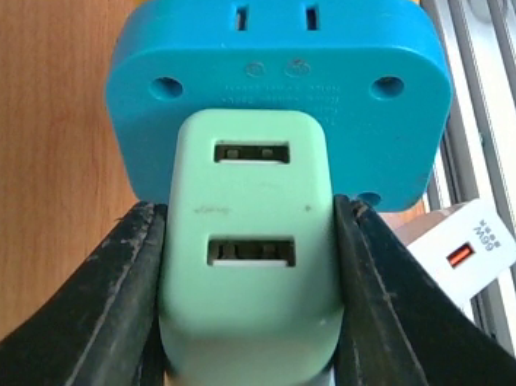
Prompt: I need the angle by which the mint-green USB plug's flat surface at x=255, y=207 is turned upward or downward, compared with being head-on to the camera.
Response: 32° upward

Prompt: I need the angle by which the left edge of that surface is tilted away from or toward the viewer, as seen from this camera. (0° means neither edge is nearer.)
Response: 2° toward the viewer

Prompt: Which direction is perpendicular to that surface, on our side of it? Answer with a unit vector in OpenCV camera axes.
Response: [0.04, -0.55, -0.83]

